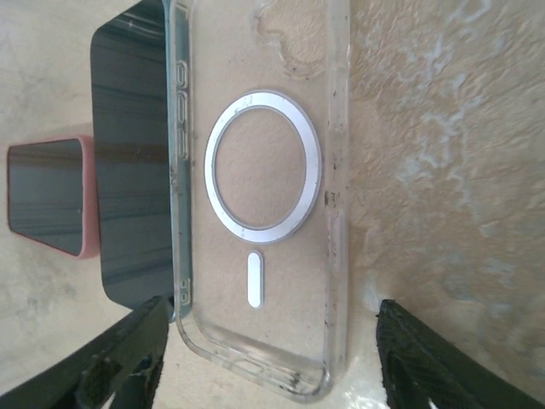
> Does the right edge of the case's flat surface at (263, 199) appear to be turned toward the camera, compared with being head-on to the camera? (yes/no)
Yes
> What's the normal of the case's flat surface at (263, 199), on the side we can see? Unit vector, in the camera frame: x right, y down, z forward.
(-0.60, 0.04, -0.80)
